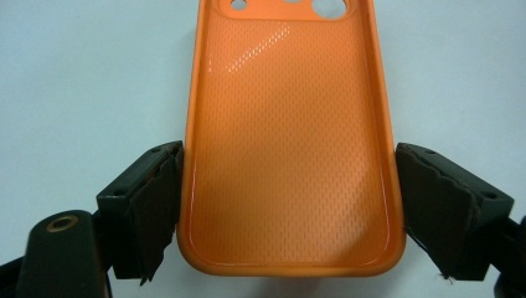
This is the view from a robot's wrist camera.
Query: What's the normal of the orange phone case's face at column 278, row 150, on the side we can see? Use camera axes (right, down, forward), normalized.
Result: (0.02, -0.30, -0.95)
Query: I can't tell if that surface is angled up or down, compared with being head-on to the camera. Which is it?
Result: Up.
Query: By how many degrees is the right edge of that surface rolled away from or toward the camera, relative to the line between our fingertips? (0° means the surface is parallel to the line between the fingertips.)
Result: Away from the camera by 1 deg.
